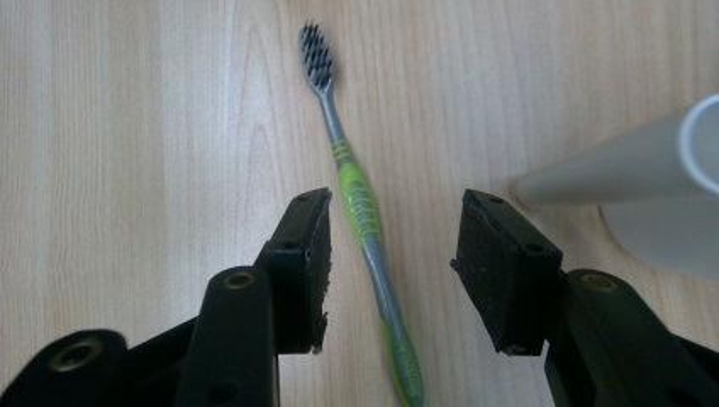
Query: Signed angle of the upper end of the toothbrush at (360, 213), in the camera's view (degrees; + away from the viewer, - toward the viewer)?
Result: 6
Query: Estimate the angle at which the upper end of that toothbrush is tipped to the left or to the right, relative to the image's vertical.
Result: left by 16 degrees
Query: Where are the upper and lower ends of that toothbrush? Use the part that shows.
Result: (304, 25) and (417, 406)
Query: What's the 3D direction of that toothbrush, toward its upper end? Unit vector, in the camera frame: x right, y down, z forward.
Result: x=-0.28, y=-0.95, z=0.11
